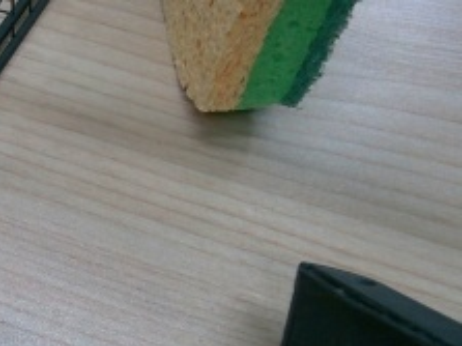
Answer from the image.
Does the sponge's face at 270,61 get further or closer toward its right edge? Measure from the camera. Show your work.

Normal (right, down, forward): x=0.26, y=0.66, z=-0.71
Result: further

